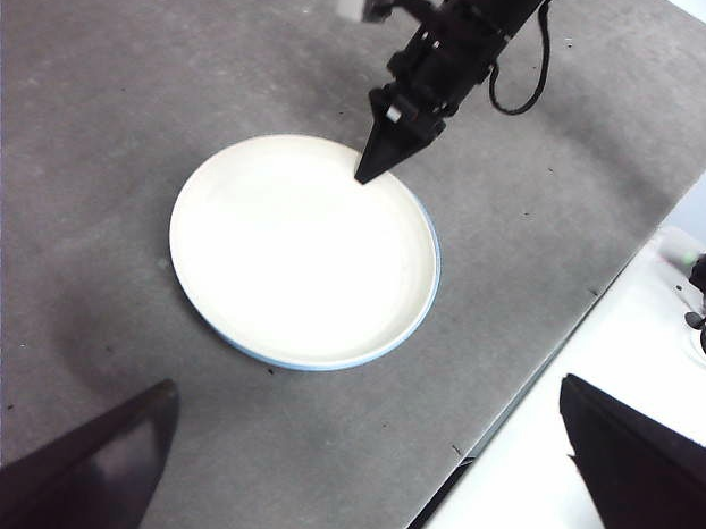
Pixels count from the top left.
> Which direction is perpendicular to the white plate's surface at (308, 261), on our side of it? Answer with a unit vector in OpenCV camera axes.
x=0.19, y=-0.45, z=-0.87
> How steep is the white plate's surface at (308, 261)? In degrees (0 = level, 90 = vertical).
6 degrees
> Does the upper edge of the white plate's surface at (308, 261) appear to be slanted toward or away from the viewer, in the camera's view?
Away
